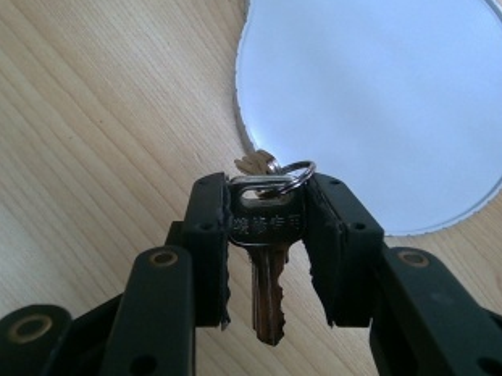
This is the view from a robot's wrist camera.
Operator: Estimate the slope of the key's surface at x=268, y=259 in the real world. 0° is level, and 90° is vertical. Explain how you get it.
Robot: Normal (right, down, forward): x=0.08, y=0.01, z=-1.00
Up: x=0.11, y=-0.10, z=-0.99
Result: 6°.
